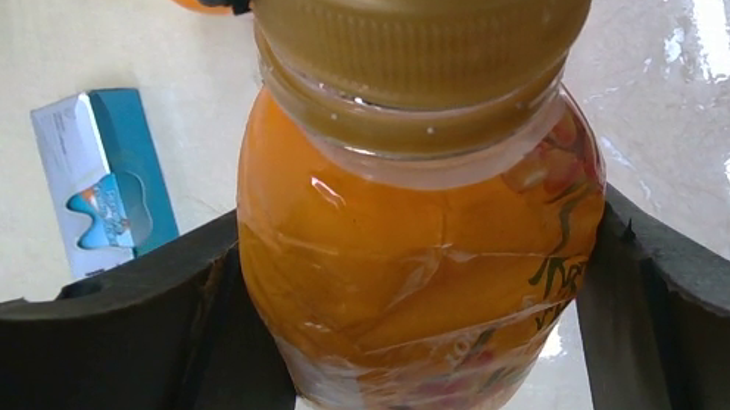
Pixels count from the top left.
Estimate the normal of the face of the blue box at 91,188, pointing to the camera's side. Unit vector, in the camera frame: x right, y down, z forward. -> x=-0.31, y=0.21, z=-0.92
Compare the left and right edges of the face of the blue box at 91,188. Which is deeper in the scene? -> The left edge.
